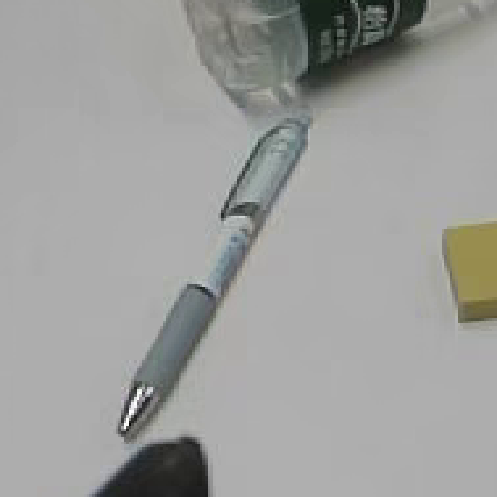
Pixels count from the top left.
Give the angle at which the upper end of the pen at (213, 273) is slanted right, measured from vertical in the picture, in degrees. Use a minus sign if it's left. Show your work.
Ends: upper (296, 117); lower (125, 436)
Result: 28

